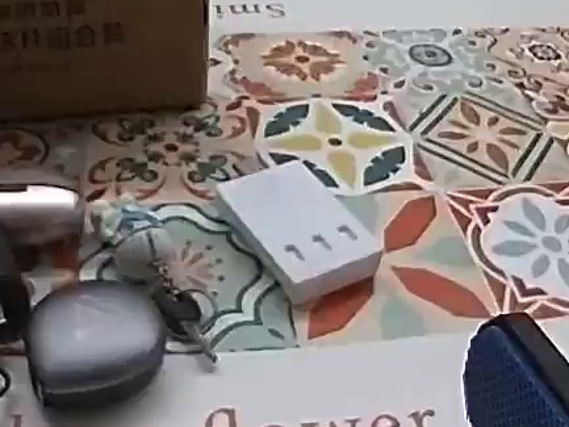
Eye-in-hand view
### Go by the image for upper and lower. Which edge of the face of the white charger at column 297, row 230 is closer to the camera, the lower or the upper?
the lower edge

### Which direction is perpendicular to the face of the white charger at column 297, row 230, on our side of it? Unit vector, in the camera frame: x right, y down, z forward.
(0.06, -0.76, -0.65)

